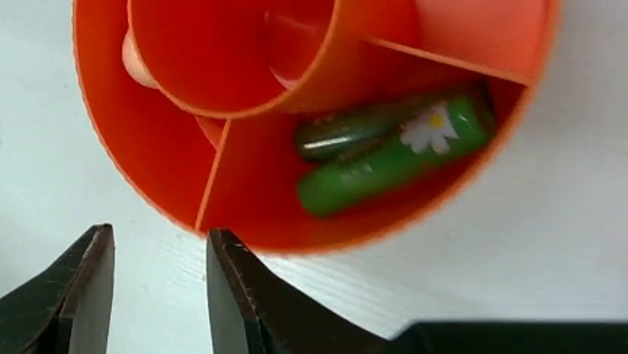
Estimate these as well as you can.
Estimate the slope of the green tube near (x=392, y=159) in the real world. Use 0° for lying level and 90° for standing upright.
11°.

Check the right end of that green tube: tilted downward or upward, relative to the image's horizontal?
Upward.

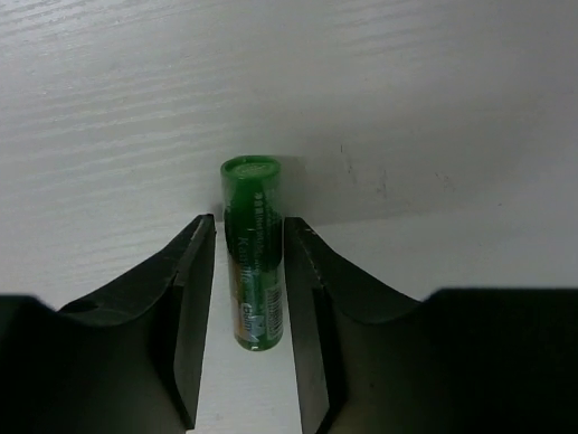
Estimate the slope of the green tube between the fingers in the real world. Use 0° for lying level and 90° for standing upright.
2°.

